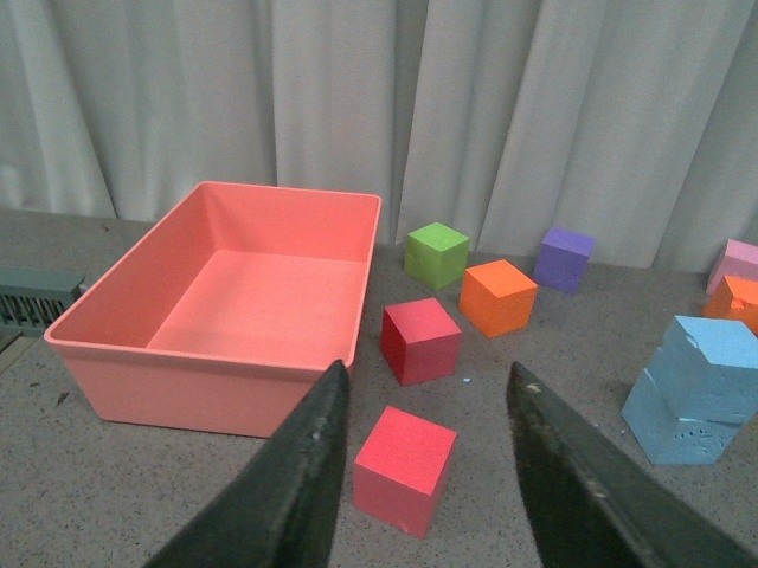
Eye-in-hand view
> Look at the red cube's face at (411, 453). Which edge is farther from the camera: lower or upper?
the upper edge
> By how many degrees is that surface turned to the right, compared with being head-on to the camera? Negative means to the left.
7
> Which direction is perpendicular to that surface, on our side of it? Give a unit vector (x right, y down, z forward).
(0.05, -0.80, -0.60)
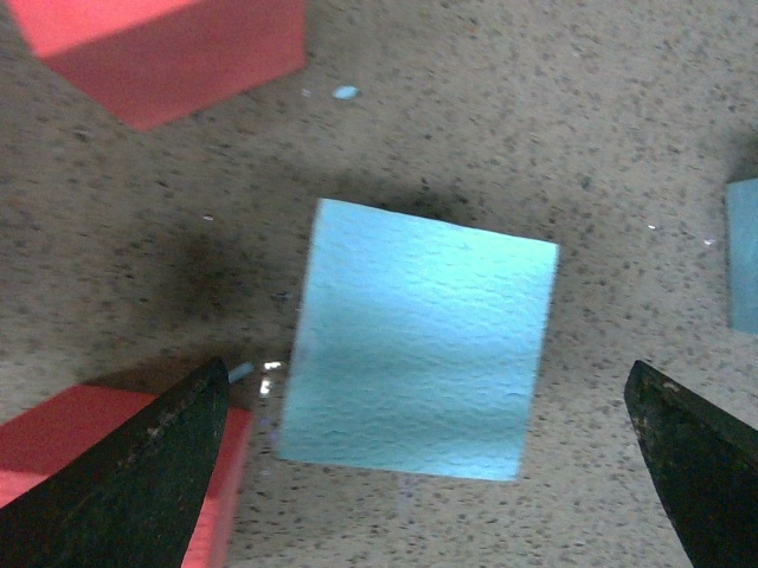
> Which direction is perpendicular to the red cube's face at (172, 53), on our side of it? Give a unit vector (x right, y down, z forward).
(0.41, 0.91, 0.12)
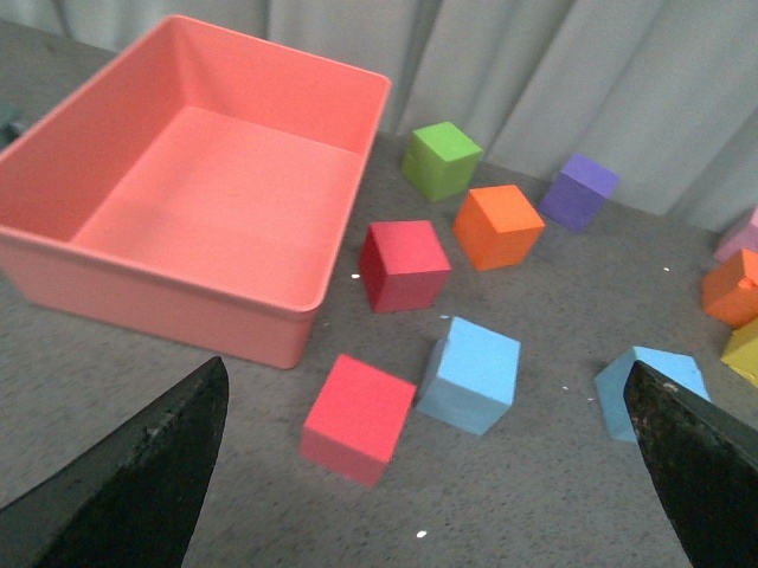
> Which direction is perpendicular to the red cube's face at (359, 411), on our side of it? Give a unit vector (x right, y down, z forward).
(0.20, -0.59, -0.78)
